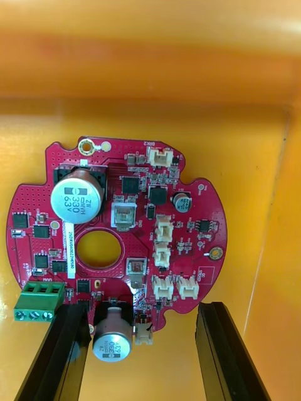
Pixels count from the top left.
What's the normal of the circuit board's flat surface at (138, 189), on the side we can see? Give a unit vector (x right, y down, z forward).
(0.11, 0.34, -0.93)

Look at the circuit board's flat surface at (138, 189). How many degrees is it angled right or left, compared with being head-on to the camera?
4° right

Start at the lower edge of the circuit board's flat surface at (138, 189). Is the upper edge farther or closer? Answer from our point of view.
Closer

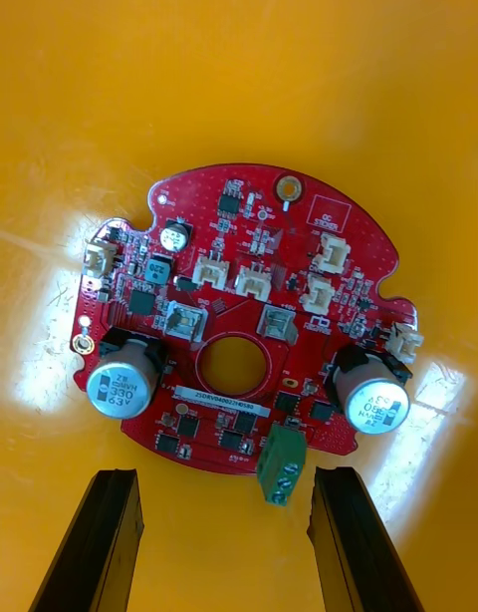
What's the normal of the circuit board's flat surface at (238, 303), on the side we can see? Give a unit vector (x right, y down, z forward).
(0.00, 0.32, -0.95)

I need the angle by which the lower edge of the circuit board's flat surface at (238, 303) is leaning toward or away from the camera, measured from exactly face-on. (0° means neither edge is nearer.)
19° away

